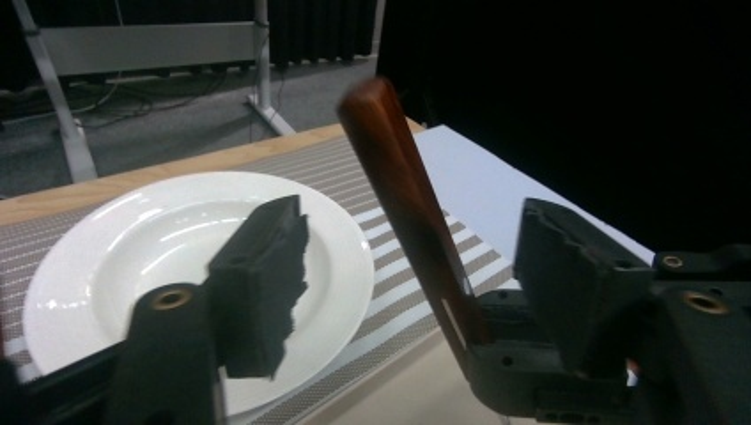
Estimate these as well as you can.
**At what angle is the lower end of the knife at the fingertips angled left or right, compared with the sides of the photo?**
23 deg right

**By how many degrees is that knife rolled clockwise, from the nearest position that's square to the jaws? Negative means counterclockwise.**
-24

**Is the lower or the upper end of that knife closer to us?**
The upper end

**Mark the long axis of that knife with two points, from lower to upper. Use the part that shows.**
(482, 368) and (359, 83)

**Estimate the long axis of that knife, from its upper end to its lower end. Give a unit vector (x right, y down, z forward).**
[0.40, 0.82, 0.42]

